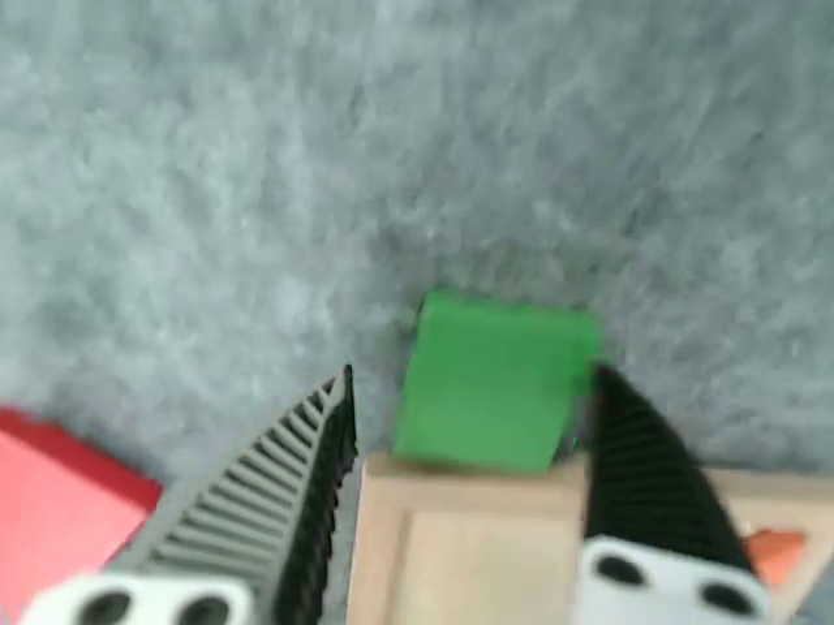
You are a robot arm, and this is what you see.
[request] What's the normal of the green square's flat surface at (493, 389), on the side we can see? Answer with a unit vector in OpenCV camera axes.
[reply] [0.03, 0.37, -0.93]
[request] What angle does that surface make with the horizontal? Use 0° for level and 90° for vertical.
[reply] 4 deg.
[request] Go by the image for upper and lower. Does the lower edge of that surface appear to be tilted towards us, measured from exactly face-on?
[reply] Nope.
